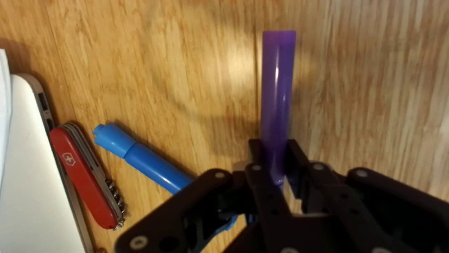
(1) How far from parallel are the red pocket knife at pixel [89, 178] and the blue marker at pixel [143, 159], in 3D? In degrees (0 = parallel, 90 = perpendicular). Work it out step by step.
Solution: Ends: upper [59, 125]; lower [118, 229]
Axis, lower to upper (right, down, forward): [-0.37, -0.90, -0.22]
Other ends: right [187, 188]; left [96, 127]
Other axis, left to right: [0.82, 0.57, 0.01]
Result: 35°.
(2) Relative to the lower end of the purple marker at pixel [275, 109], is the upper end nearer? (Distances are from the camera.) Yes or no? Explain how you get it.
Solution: Ends: upper [279, 30]; lower [272, 184]
Axis, lower to upper (right, down, forward): [-0.04, -0.93, -0.38]
Result: Yes.
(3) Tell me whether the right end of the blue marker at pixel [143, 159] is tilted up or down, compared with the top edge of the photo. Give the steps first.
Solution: Ends: right [187, 188]; left [96, 127]
Result: Down.
